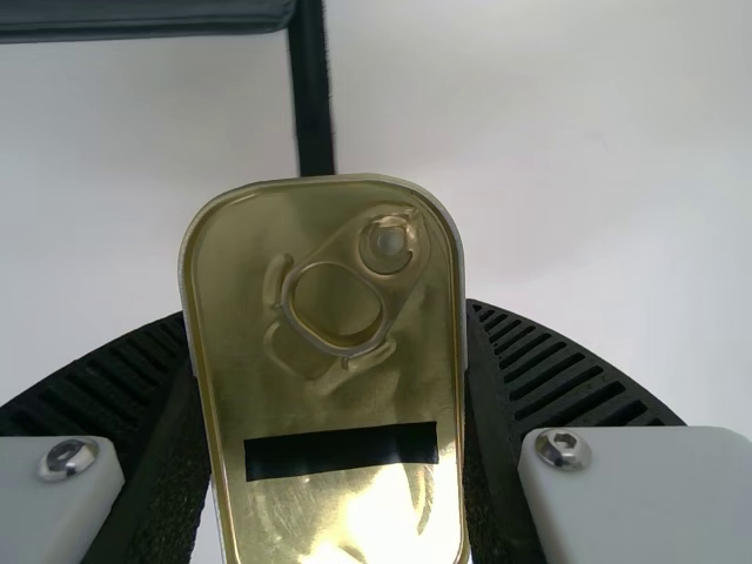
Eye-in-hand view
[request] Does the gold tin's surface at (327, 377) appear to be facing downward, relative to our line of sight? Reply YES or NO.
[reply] YES
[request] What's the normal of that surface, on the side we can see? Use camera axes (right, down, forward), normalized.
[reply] (0.06, 0.11, -0.99)
